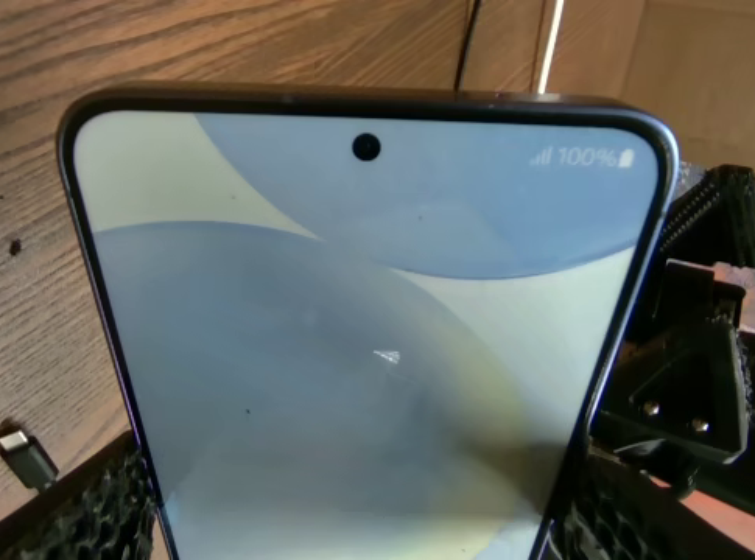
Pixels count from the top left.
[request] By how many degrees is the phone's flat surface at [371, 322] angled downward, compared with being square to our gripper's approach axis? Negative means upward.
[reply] 4
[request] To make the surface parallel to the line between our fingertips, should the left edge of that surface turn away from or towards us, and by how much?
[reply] turn it towards us by 2°
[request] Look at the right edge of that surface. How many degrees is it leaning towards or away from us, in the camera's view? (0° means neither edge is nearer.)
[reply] towards us by 2°
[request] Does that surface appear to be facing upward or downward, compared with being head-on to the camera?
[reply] downward
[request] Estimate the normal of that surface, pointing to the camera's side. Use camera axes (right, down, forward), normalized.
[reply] x=-0.01, y=0.50, z=-0.86
